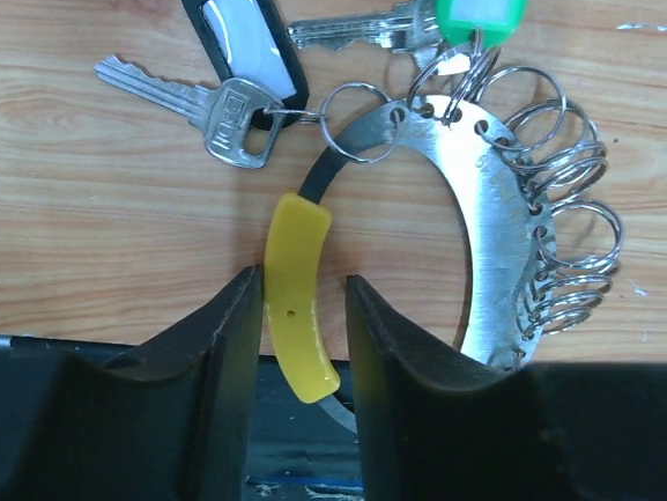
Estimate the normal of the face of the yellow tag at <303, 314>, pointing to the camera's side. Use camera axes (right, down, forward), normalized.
[0.01, 0.44, -0.90]

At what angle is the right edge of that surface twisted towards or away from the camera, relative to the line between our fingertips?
Towards the camera by 2 degrees

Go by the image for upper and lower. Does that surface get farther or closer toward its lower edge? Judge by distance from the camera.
Farther

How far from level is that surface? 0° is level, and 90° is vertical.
2 degrees

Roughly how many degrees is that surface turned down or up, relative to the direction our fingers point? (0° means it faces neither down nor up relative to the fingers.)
Up by 27 degrees

